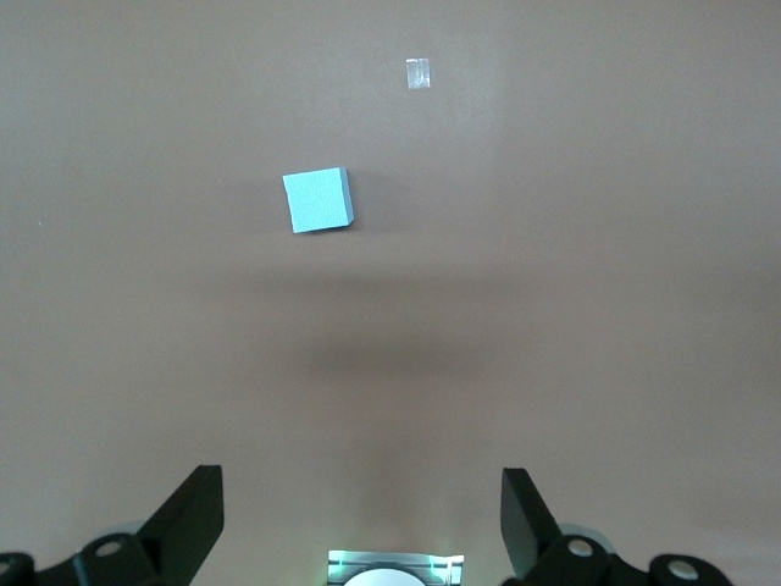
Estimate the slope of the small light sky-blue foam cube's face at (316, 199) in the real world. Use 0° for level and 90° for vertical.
3 deg.
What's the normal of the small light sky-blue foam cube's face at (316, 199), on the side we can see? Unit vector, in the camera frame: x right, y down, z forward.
(-0.05, 0.24, -0.97)
